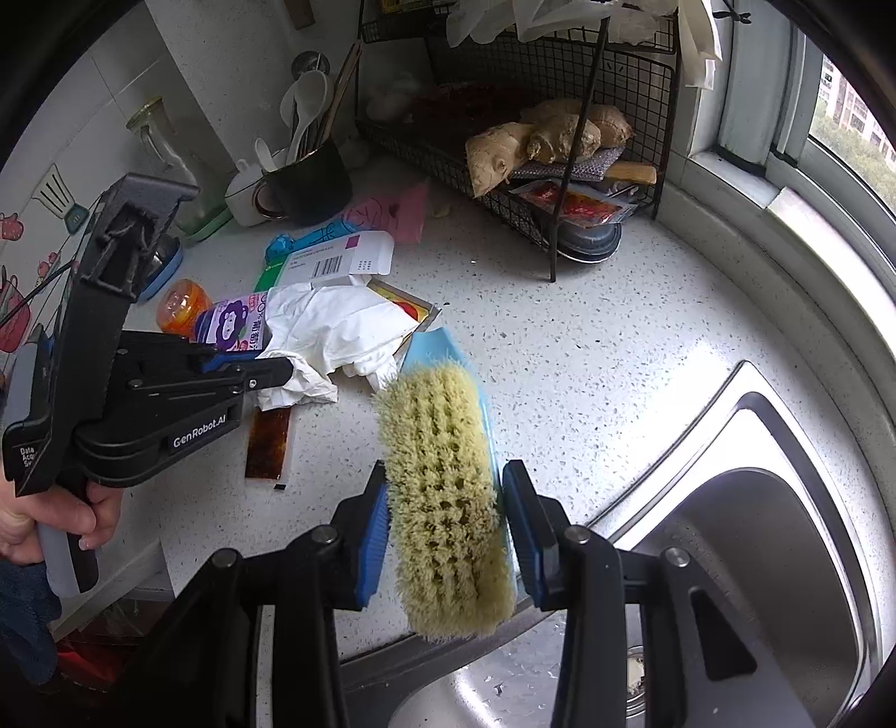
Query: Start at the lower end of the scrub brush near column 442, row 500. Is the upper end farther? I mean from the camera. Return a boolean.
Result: True
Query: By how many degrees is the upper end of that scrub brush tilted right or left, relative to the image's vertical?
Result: 7 degrees left.
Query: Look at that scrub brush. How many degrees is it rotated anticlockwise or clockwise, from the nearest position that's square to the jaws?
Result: 10 degrees anticlockwise.
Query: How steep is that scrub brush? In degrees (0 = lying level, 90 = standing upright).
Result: 0 degrees.
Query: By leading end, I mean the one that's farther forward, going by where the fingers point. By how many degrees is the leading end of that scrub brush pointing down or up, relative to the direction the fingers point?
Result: 48 degrees up.
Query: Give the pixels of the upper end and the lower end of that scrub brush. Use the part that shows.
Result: column 426, row 361 and column 461, row 638
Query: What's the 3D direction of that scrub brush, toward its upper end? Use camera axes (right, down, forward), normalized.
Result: x=-0.12, y=-0.86, z=0.50
